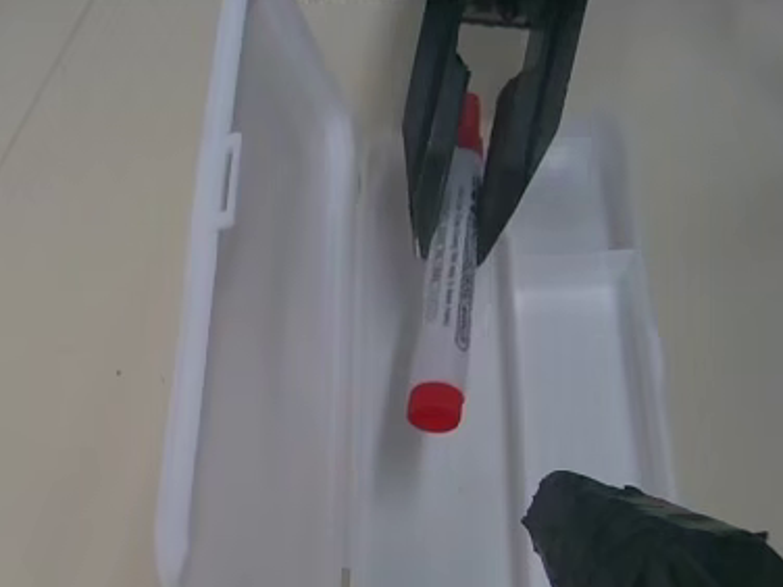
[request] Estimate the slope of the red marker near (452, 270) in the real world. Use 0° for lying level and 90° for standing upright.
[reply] 7°
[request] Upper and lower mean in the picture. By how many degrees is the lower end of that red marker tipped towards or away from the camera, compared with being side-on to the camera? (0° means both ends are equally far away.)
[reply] towards the camera by 31°
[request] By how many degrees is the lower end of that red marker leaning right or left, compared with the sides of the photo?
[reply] left by 7°
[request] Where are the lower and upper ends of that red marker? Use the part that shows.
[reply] (431, 432) and (475, 94)
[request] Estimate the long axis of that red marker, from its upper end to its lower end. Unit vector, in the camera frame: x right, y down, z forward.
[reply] (-0.12, 0.88, -0.46)
